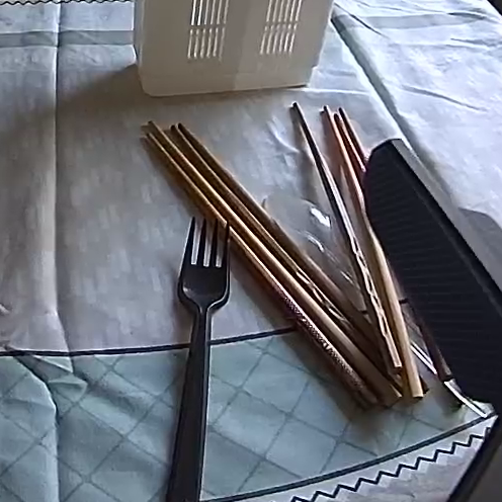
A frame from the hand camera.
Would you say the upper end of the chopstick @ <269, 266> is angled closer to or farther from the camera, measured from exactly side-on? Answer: Farther
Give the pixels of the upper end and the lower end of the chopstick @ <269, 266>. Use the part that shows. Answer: <149, 122> and <390, 405>
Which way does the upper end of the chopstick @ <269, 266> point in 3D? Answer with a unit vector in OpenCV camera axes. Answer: (-0.57, -0.69, 0.45)
